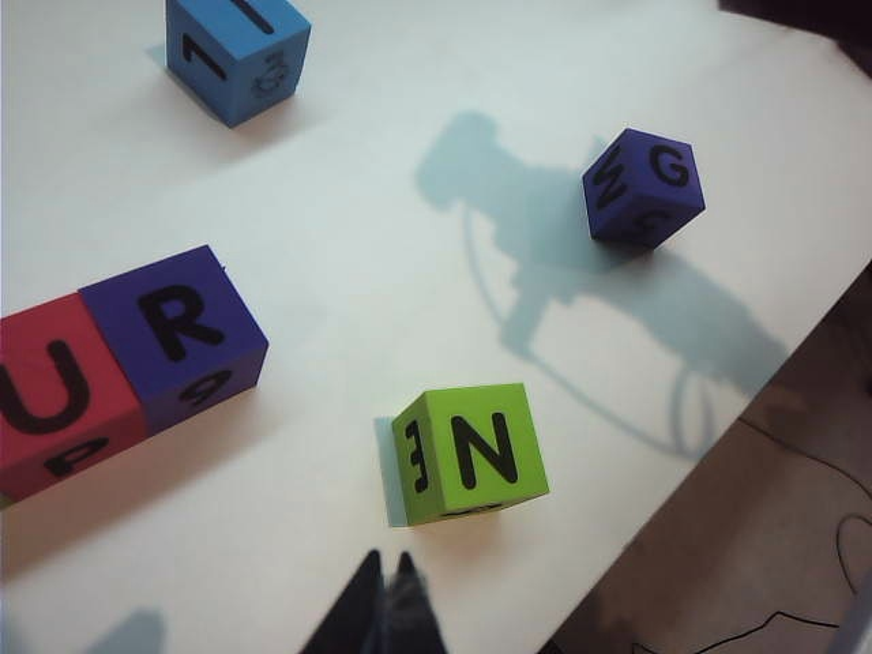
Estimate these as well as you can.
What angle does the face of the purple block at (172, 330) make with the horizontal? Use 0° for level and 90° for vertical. 0°
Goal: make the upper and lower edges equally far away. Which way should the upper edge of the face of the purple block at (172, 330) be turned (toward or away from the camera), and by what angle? Turn it 23° toward the camera
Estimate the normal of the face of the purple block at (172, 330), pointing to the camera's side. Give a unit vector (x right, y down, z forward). (0.34, -0.39, -0.86)
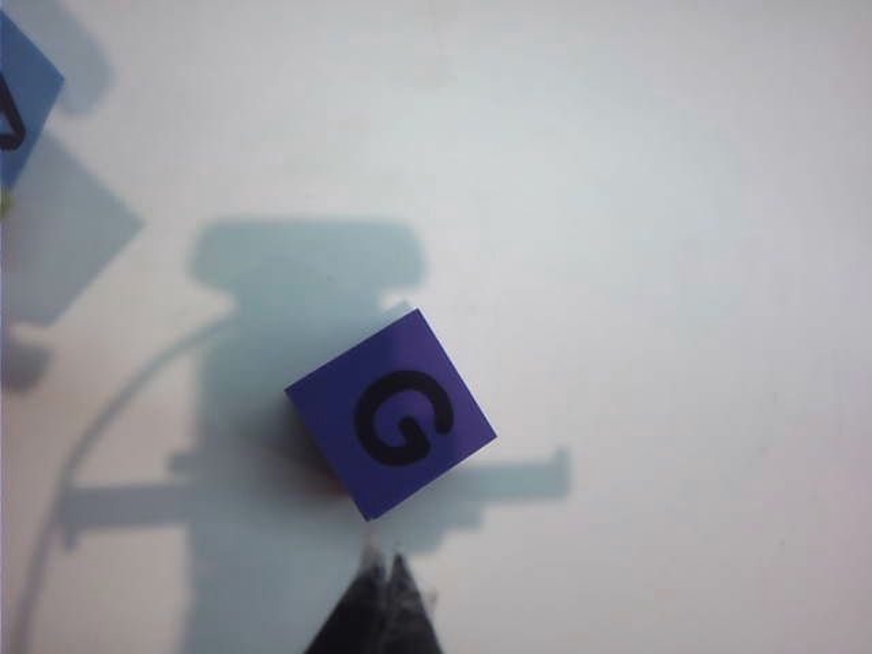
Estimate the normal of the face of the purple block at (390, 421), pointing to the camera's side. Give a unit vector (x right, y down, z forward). (0.17, -0.06, -0.98)
